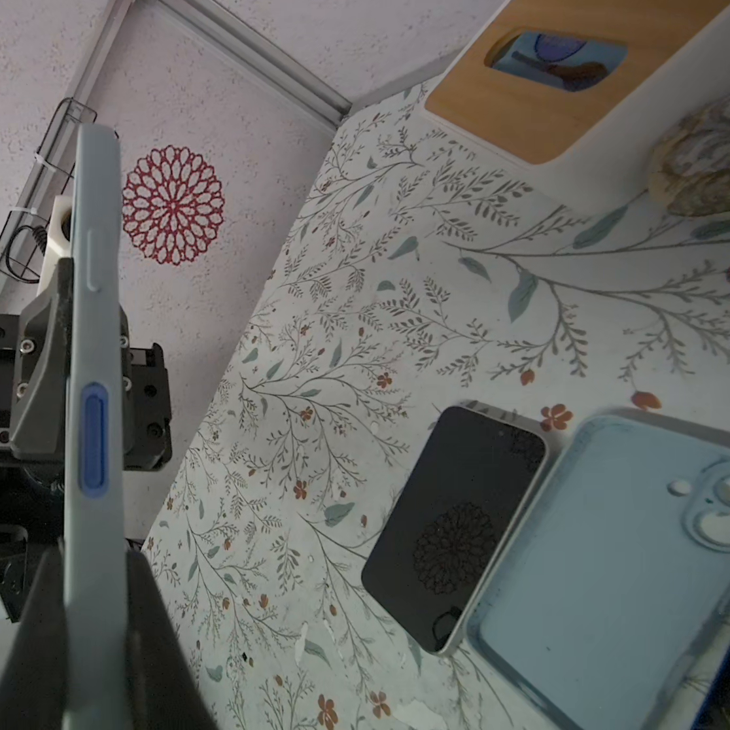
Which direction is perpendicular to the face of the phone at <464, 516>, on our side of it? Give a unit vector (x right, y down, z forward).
x=-0.64, y=-0.36, z=-0.68

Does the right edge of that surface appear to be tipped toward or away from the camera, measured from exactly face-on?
toward

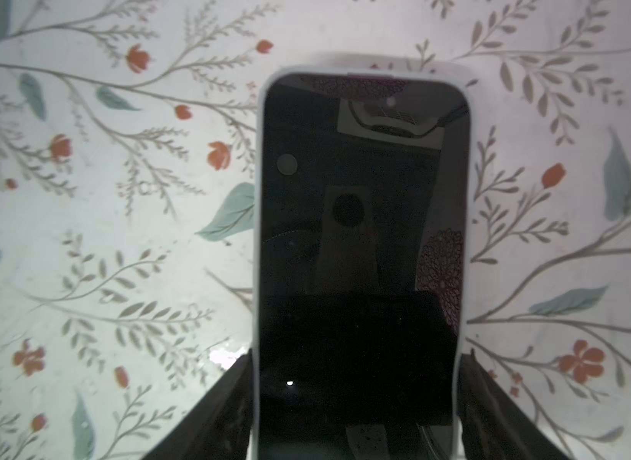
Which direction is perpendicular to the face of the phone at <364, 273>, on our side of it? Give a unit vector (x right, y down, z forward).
x=-0.16, y=0.01, z=-0.99

